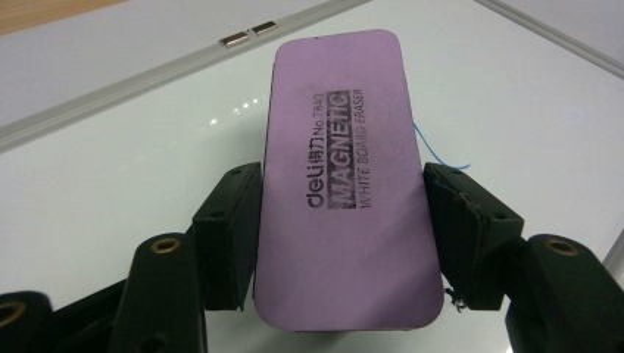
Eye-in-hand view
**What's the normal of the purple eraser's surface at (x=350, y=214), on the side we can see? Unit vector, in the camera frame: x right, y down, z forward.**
[-0.12, -0.38, -0.92]

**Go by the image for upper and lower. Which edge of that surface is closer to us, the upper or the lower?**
Lower

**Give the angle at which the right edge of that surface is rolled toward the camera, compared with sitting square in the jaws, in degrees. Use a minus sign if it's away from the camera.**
7

